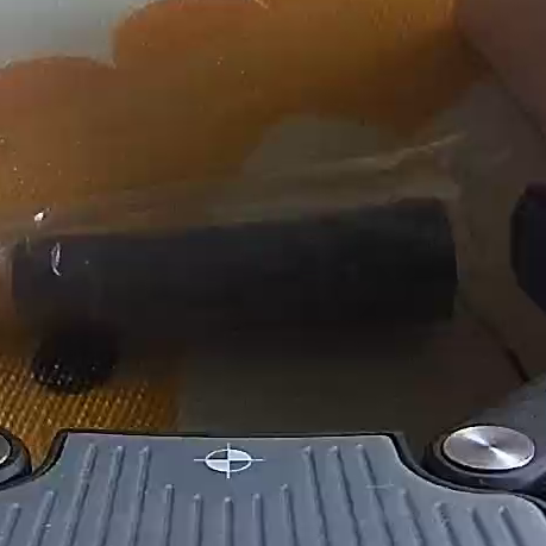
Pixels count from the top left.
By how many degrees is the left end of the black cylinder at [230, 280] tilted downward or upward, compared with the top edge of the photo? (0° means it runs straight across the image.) 6° downward
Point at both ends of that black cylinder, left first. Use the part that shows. [3, 296] and [455, 251]
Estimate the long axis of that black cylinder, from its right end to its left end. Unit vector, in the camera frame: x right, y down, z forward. x=-0.99, y=0.11, z=-0.02
